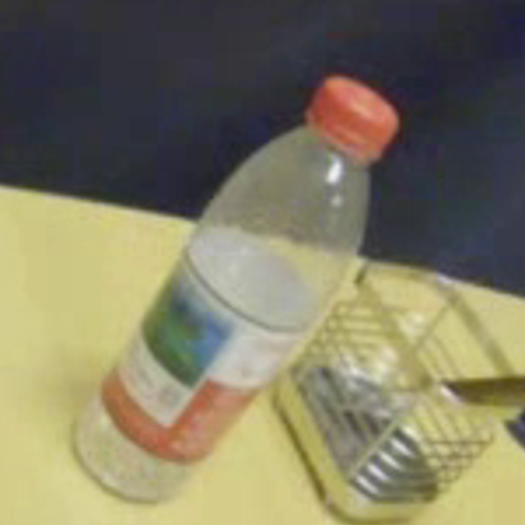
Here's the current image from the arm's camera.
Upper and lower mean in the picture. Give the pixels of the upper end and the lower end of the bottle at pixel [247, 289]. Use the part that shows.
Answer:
[362, 85] and [109, 489]
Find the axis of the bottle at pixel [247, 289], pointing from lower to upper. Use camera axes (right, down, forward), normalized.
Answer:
(0.49, -0.81, -0.33)
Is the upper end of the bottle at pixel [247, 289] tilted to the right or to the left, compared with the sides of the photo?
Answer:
to the right
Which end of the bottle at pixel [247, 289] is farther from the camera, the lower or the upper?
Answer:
the lower end
